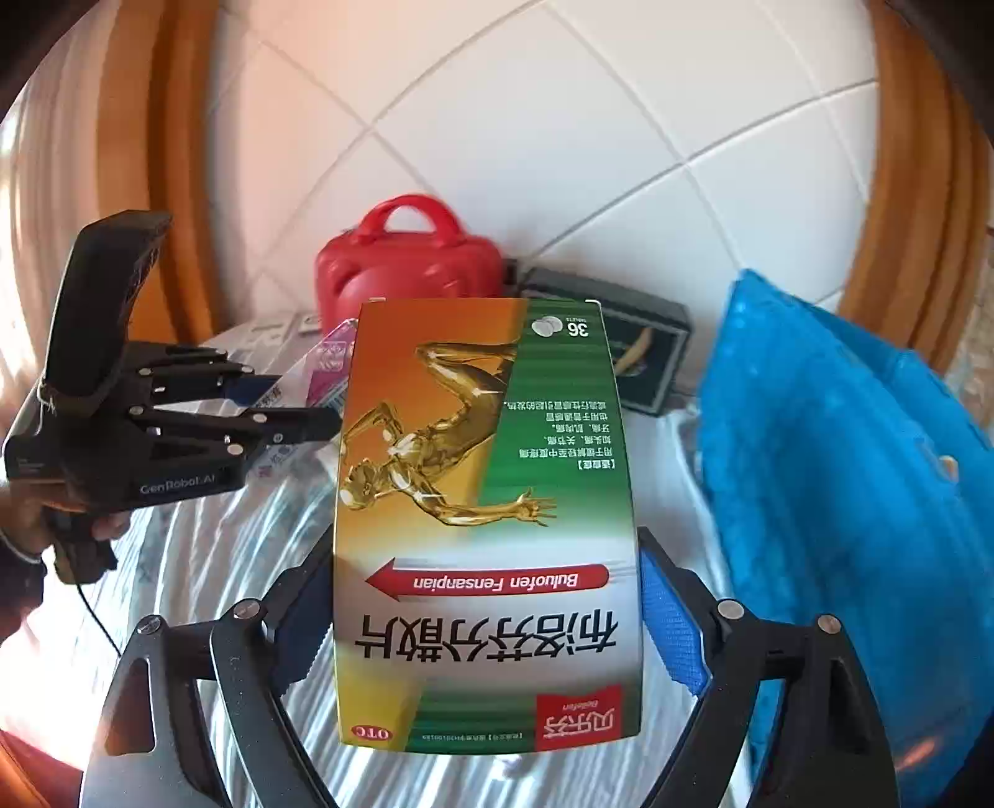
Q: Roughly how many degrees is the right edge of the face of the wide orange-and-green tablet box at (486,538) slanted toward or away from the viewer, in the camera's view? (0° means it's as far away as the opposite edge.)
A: 1° away from the viewer
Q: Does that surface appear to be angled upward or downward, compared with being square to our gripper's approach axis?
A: upward
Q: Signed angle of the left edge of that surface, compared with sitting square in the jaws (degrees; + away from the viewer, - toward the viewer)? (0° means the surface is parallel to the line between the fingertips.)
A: -1
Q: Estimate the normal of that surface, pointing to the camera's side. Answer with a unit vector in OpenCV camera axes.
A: [0.05, -0.44, -0.90]
